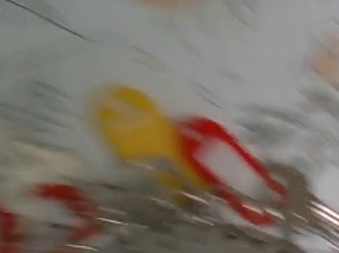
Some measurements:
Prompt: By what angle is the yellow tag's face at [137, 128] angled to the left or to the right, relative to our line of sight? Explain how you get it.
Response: Normal (right, down, forward): (0.21, -0.33, -0.92)
Result: 10 degrees to the right.

